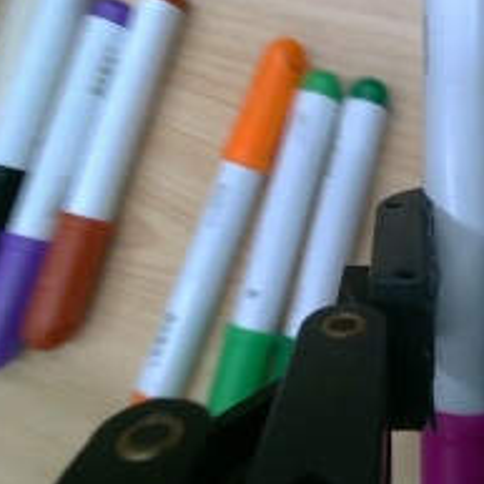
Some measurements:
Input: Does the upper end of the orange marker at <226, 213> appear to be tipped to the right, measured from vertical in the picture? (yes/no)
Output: Yes.
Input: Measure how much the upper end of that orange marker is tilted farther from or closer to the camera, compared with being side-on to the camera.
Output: 3° closer to the camera.
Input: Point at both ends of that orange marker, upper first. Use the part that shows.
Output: <292, 40> and <153, 403>
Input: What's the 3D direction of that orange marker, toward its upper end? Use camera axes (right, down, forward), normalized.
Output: x=0.33, y=-0.94, z=-0.09
